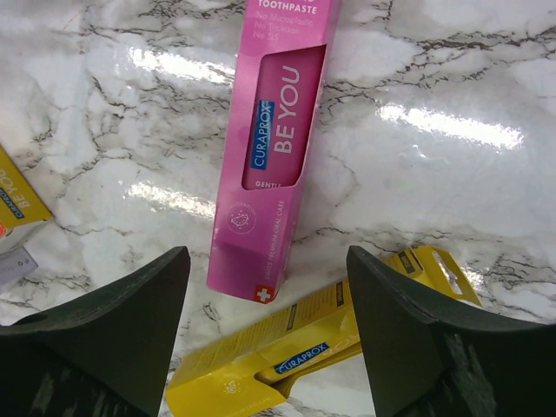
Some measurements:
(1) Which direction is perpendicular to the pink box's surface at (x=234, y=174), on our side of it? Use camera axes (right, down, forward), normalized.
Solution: (-0.14, 0.20, -0.97)
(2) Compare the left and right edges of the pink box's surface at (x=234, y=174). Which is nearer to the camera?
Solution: the right edge
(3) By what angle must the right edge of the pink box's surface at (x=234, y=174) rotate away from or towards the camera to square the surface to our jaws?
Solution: turn it away from the camera by 8 degrees
